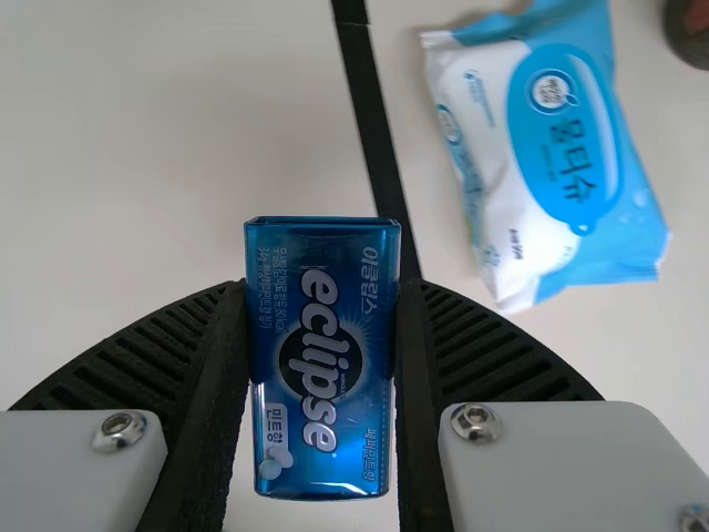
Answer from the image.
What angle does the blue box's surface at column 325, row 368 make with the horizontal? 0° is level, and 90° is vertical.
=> 5 degrees.
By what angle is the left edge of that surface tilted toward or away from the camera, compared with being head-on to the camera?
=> 5 degrees away.
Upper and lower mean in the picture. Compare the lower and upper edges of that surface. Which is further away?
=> Lower.
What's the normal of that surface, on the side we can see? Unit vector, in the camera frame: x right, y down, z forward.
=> (-0.02, 0.13, -0.99)
